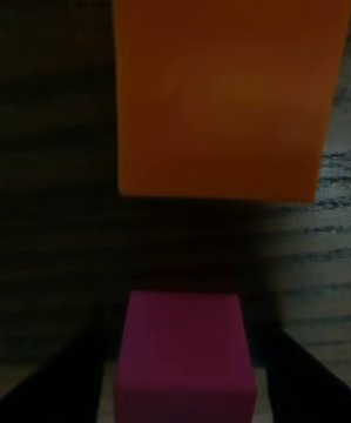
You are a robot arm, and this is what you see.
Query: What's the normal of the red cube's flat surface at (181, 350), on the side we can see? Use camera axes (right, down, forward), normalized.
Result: x=0.03, y=-0.90, z=-0.44
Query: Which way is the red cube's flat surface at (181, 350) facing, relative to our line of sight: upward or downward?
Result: upward
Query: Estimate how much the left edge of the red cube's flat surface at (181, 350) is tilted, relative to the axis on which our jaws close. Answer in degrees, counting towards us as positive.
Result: 1
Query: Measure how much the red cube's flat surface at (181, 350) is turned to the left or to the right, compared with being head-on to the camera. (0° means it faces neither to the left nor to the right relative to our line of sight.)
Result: to the right by 3 deg
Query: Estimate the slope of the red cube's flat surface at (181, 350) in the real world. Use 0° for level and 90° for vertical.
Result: 89 deg
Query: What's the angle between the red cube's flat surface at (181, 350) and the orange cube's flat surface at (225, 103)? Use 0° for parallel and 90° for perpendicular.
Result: 89 deg
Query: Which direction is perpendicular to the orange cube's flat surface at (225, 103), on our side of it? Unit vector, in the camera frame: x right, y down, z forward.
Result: x=-0.02, y=0.42, z=-0.91
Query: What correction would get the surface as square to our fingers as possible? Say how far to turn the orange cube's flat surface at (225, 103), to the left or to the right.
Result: turn it to the left by 1 deg
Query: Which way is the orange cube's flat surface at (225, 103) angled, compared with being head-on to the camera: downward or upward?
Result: downward
